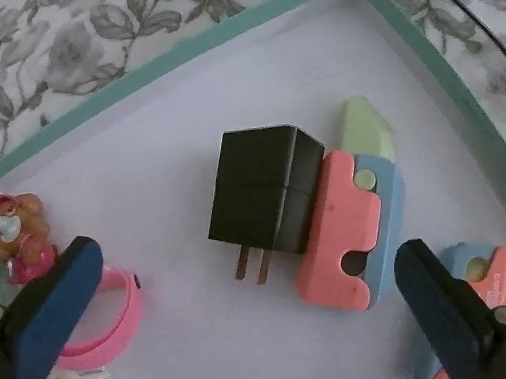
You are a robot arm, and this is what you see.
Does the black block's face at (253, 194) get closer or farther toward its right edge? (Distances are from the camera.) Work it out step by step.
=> Normal (right, down, forward): (-0.51, -0.15, -0.84)
Result: Closer.
